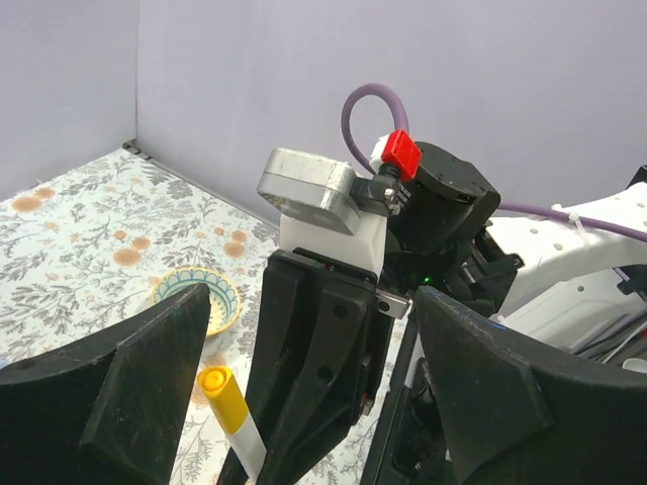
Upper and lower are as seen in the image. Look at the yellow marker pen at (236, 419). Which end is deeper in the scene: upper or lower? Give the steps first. Ends: upper (211, 366); lower (263, 476)
Axis, lower to upper (right, down, forward): [-0.08, -0.77, -0.64]
Result: lower
